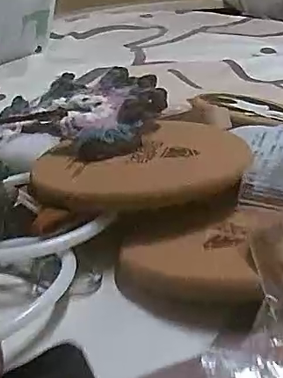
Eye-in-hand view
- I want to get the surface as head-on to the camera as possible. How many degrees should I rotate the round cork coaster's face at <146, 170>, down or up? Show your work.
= Normal (right, down, forward): (-0.07, -0.90, -0.44)
Result: Turn it 66 degrees down
